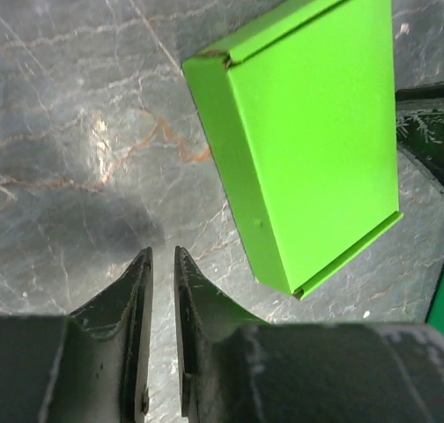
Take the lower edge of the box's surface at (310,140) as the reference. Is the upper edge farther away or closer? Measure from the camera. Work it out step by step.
Normal (right, down, forward): x=0.56, y=0.34, z=-0.76
Result: Closer

